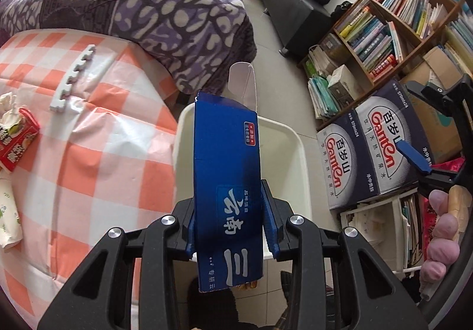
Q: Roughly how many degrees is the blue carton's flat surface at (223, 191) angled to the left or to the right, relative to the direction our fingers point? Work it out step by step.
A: Normal (right, down, forward): (0.44, -0.14, -0.88)
Fingers: (-0.03, -0.39, 0.92)
Result: to the right by 28 deg
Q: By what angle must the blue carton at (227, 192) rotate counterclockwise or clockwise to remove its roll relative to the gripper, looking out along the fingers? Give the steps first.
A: Ends: upper (225, 91); lower (231, 292)
Axis, lower to upper (right, down, forward): (-0.03, -0.99, 0.13)
Fingers: (-0.03, -0.39, 0.92)
Result: turn it clockwise by 2 deg
